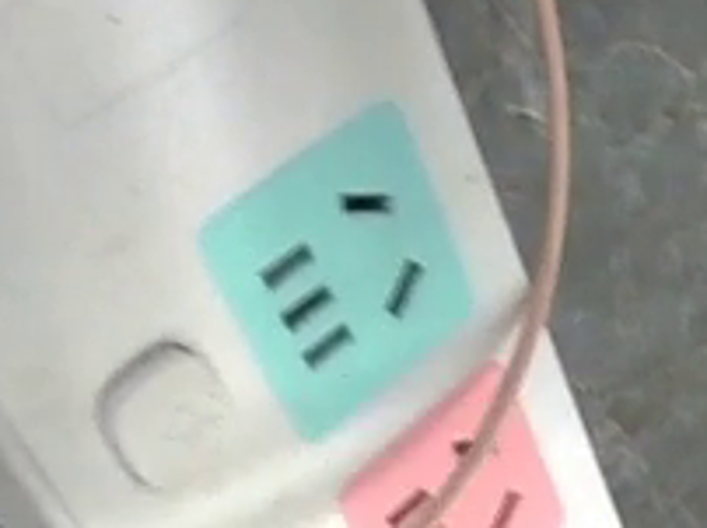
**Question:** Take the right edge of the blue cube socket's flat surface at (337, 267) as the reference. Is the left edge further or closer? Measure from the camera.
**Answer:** Closer

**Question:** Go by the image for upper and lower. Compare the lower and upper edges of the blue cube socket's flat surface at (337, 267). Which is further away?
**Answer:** Lower

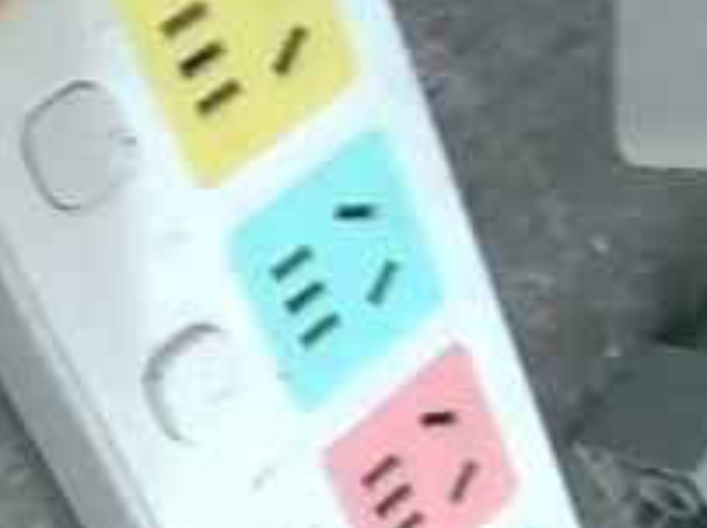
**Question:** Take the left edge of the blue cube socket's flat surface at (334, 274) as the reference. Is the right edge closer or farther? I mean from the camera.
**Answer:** Farther

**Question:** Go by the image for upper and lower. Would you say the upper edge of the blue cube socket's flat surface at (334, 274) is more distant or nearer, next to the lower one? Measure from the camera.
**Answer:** Nearer

